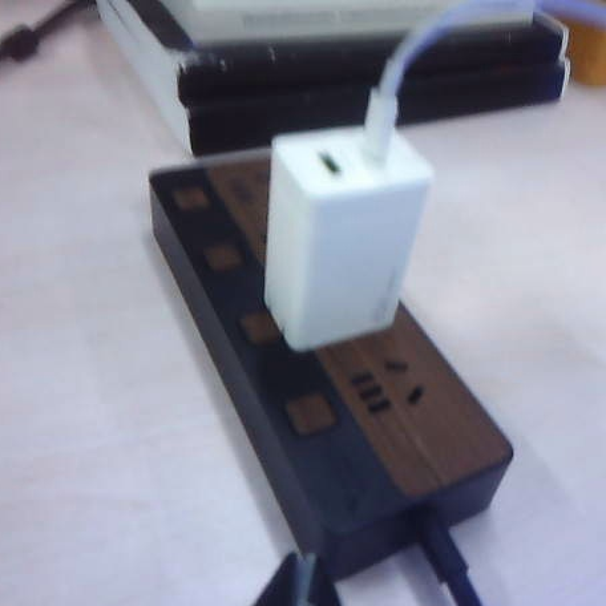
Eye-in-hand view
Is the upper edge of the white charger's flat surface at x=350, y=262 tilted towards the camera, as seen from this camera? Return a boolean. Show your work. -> Normal (right, down, forward): (0.33, 0.68, -0.66)
Result: True
